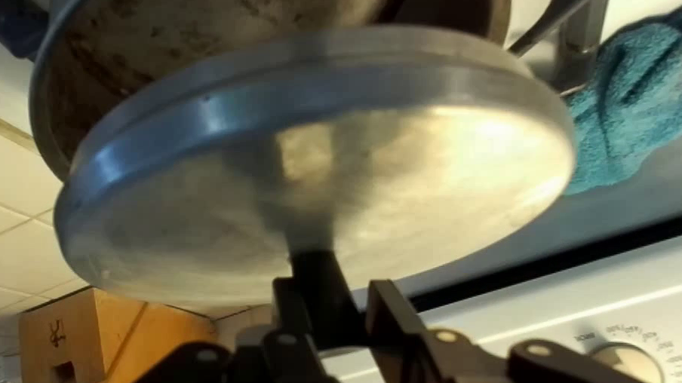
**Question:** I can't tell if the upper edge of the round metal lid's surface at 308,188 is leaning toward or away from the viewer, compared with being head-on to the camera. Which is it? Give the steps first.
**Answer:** Normal (right, down, forward): x=0.19, y=0.88, z=-0.44
Result: toward

